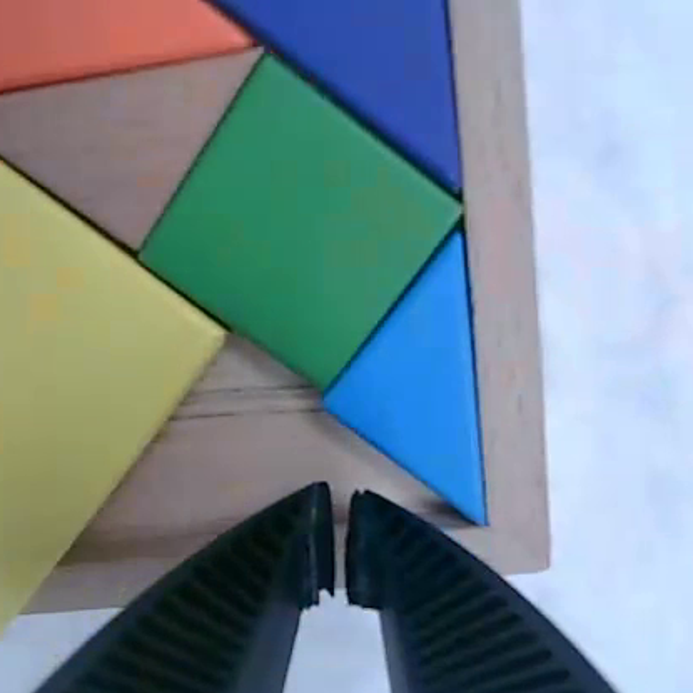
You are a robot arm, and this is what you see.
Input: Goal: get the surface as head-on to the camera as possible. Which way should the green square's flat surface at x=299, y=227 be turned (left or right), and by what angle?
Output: Turn it right by 6 degrees
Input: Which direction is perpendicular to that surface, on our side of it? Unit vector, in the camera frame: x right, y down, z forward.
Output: [-0.04, 0.21, -0.98]
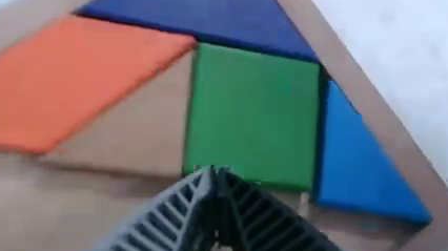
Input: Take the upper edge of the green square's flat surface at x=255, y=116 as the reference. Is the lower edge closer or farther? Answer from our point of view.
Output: Closer
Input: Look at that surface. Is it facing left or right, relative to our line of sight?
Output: Right
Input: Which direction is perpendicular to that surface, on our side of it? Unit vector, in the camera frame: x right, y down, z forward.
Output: [0.14, -0.15, -0.98]
